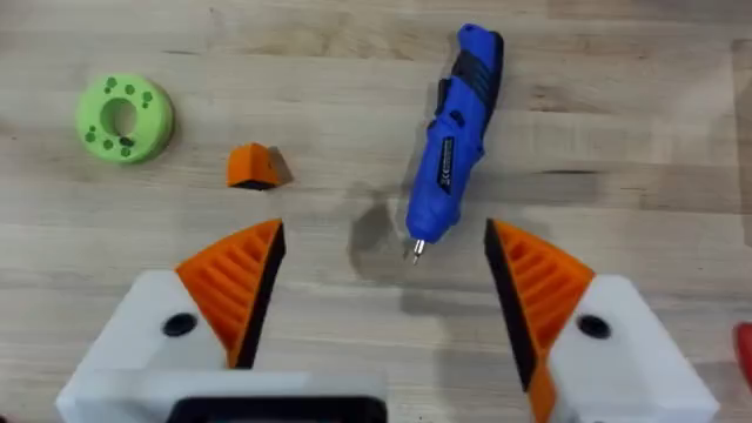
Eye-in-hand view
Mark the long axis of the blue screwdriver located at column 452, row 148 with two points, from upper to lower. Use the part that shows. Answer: column 490, row 28 and column 417, row 257
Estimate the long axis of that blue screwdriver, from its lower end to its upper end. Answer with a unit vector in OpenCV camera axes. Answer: [0.31, -0.95, 0.01]
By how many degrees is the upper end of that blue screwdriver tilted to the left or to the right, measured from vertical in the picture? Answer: right by 18°
